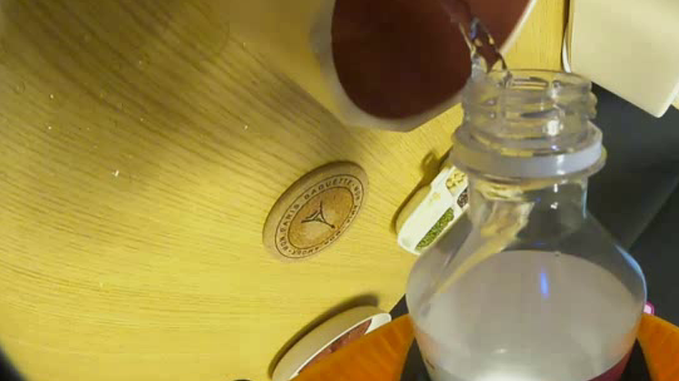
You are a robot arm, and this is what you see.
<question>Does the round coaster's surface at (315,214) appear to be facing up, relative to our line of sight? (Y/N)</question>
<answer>N</answer>
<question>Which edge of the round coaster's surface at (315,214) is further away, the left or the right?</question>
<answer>Right</answer>
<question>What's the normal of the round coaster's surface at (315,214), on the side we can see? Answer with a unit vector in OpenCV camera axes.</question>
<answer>x=0.68, y=0.52, z=-0.52</answer>
